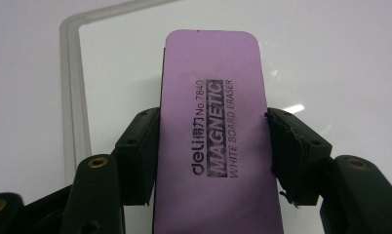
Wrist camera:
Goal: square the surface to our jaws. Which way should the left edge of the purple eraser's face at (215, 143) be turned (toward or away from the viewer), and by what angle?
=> turn it 2° away from the viewer
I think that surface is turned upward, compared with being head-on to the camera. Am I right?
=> yes
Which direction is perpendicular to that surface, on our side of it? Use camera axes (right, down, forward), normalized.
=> [0.05, -0.38, -0.92]
